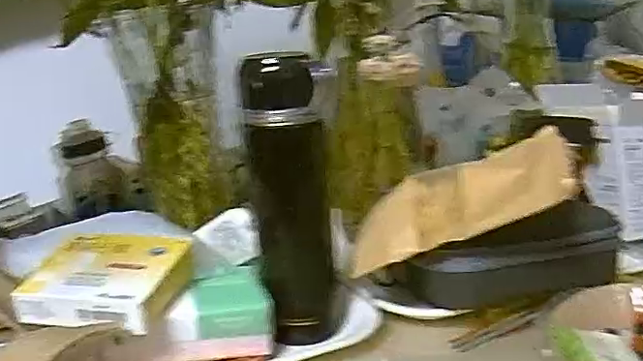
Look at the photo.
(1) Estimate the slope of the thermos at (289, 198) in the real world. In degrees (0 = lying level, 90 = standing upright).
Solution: 88 degrees
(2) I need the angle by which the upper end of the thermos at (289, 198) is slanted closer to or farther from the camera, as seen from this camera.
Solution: 16 degrees closer
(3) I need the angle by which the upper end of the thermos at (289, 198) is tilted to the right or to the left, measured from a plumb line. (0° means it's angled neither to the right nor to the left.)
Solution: 0 degrees
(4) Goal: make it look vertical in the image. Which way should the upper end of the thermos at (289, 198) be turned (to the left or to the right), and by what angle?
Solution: turn it 7 degrees right
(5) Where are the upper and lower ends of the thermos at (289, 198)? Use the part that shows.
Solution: (268, 52) and (306, 345)
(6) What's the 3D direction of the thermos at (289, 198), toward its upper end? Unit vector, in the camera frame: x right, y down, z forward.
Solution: (-0.09, -0.97, -0.25)
